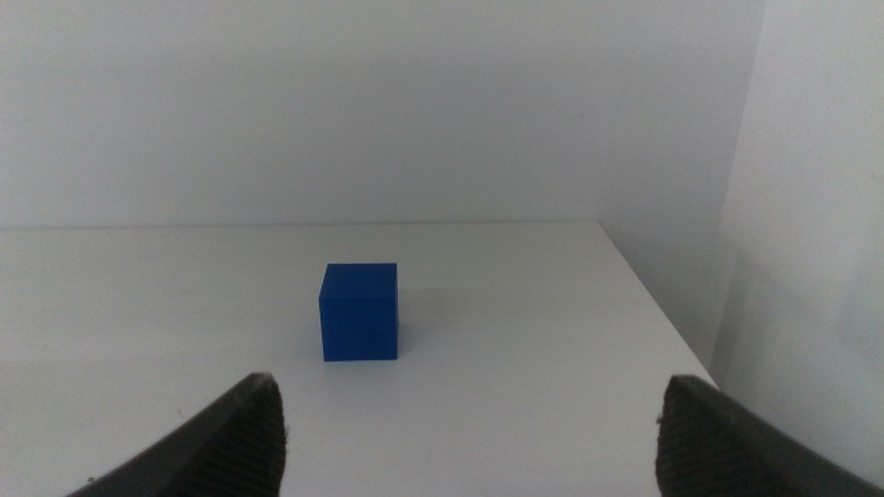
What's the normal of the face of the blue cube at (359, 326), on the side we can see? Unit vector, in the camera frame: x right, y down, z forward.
[0.09, 0.45, -0.89]
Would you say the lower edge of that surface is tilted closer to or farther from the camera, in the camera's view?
farther
